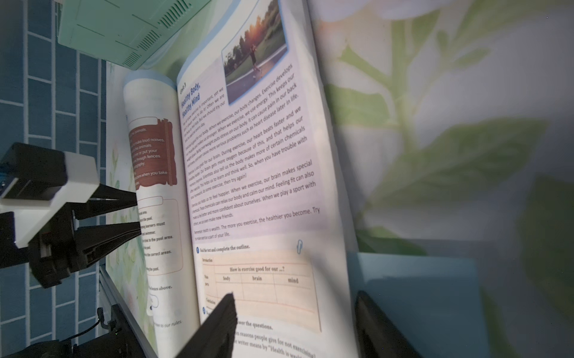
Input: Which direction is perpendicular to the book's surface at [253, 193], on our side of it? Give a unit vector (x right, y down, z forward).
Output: (-0.62, 0.00, -0.79)
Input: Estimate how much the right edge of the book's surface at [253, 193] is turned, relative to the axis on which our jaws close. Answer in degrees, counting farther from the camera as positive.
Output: -38
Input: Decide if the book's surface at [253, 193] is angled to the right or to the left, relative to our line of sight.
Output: left
